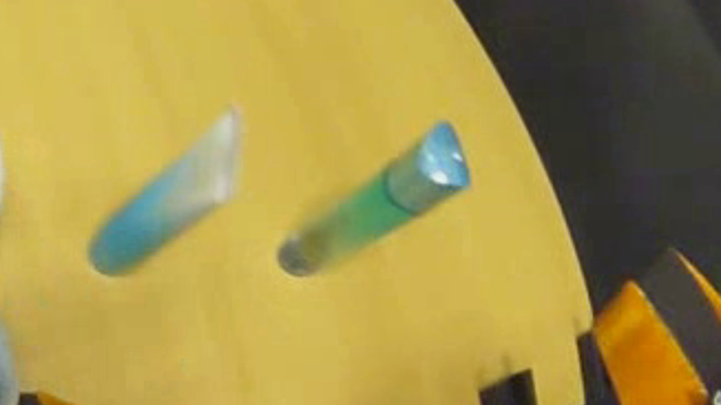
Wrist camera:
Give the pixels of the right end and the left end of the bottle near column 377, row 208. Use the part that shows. column 466, row 144 and column 281, row 266
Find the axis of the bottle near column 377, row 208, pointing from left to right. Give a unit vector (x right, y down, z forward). [0.62, -0.42, -0.67]
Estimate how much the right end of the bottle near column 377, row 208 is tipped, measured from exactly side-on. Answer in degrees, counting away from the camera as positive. -42
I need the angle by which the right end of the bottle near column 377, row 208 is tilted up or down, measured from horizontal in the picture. 33 degrees up
